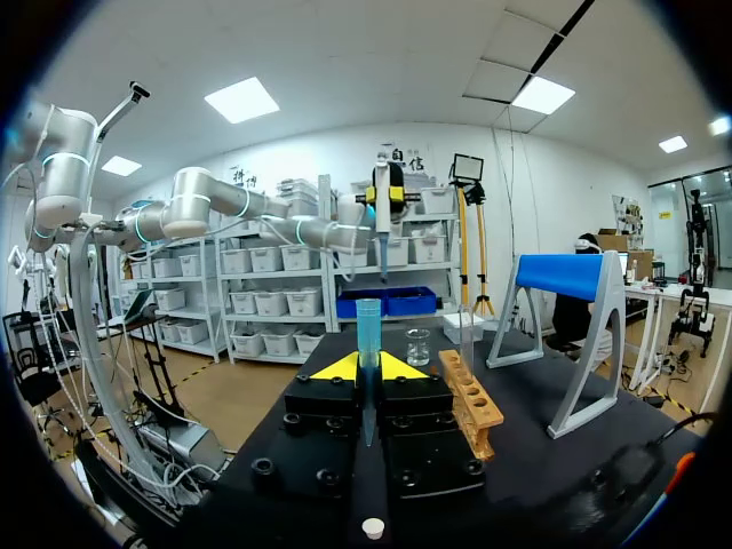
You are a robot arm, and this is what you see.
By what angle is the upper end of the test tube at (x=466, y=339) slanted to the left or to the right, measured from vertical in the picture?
2 degrees to the left
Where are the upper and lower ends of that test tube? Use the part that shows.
(x=465, y=305) and (x=467, y=373)
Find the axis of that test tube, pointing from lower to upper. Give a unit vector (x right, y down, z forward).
x=-0.12, y=-0.99, z=-0.03
